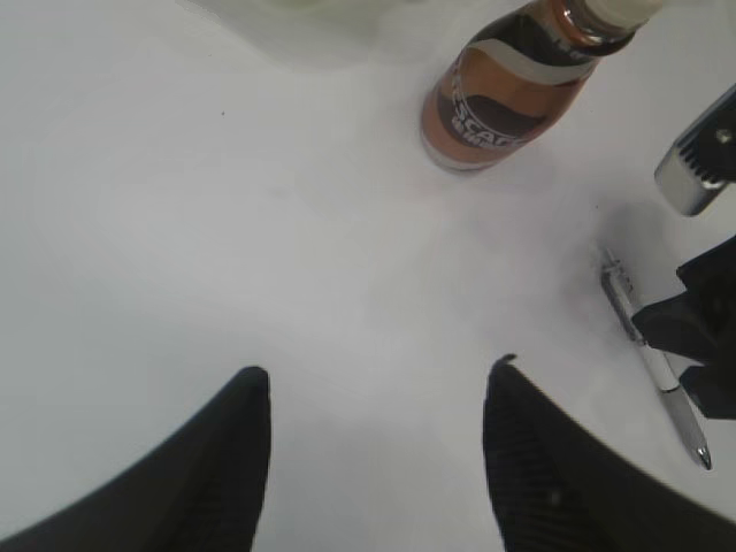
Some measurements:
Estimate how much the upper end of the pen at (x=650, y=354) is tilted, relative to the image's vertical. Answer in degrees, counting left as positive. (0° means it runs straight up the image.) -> 27
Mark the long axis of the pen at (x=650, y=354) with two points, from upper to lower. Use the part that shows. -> (x=597, y=253) and (x=709, y=469)
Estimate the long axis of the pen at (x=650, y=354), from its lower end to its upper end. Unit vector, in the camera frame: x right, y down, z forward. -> (-0.46, -0.88, -0.05)
